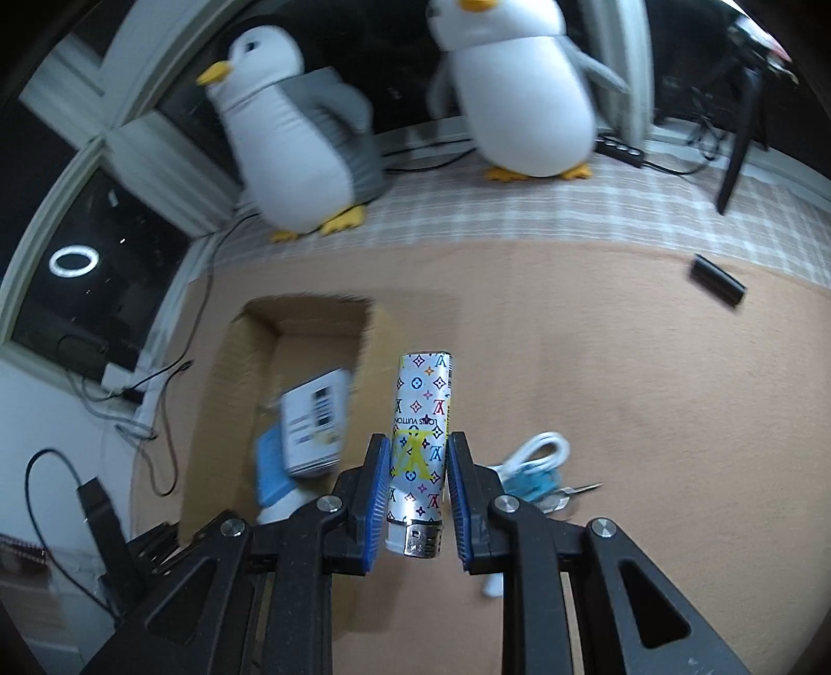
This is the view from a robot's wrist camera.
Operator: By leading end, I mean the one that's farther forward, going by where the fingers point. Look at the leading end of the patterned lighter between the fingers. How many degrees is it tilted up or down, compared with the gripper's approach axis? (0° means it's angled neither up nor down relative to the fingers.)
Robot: 57° up
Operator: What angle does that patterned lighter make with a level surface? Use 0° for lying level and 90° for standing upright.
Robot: 2°
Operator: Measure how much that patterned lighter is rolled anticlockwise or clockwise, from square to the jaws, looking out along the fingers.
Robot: 5° clockwise
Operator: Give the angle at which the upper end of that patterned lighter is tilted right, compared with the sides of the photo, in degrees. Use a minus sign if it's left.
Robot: 4
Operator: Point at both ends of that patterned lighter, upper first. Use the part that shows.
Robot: (x=425, y=351) and (x=410, y=556)
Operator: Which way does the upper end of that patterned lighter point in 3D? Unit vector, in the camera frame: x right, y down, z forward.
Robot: x=0.07, y=-0.92, z=0.38
